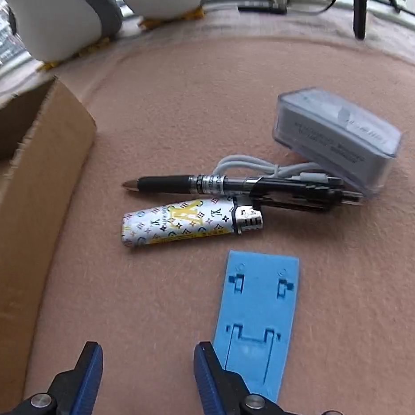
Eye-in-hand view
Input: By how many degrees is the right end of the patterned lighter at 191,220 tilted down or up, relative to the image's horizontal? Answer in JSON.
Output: {"direction": "up", "degrees": 8}
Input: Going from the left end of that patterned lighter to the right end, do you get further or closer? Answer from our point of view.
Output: closer
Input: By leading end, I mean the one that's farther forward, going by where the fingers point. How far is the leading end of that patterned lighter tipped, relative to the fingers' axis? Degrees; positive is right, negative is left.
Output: -70
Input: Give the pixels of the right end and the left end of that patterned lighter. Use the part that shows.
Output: 261,212 and 120,231
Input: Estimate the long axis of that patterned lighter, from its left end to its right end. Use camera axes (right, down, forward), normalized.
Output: [0.98, -0.14, -0.12]
